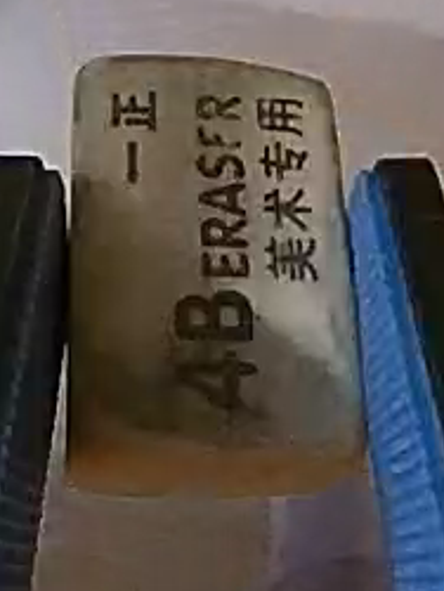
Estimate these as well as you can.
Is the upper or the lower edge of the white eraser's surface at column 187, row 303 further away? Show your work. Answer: Normal (right, down, forward): (0.12, -0.48, -0.87)
Result: the upper edge
